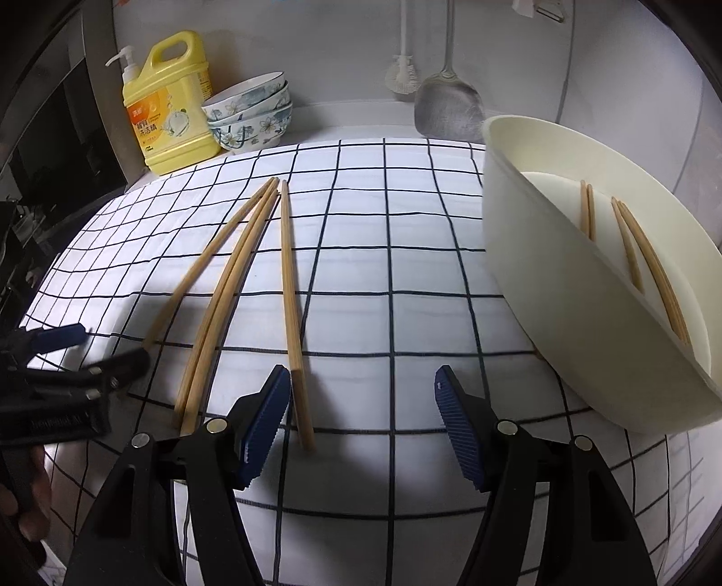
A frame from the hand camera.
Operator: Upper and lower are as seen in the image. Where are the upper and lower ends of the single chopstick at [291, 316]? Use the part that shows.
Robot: [285, 179] and [309, 451]
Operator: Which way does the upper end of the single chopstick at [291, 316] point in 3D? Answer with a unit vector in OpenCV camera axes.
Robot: x=-0.22, y=-0.76, z=0.62
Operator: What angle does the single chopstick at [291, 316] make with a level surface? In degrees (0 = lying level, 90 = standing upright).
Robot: 0 degrees.
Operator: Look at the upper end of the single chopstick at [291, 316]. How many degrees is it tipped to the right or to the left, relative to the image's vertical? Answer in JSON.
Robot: {"direction": "left", "degrees": 5}
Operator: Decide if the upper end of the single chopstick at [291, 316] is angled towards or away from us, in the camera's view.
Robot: Away.
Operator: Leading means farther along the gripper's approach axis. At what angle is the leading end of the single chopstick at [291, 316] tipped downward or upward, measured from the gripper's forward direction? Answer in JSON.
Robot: {"direction": "up", "degrees": 39}
